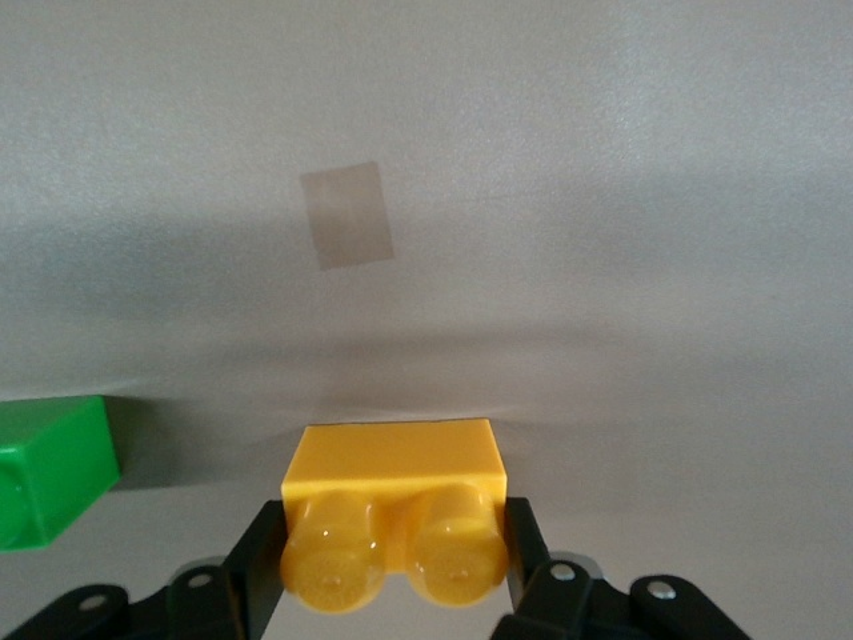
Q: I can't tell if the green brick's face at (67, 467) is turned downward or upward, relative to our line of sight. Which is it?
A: upward
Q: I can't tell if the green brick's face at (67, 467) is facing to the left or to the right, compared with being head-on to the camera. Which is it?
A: to the right
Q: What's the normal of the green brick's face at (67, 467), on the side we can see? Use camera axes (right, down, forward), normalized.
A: x=0.99, y=-0.15, z=0.02
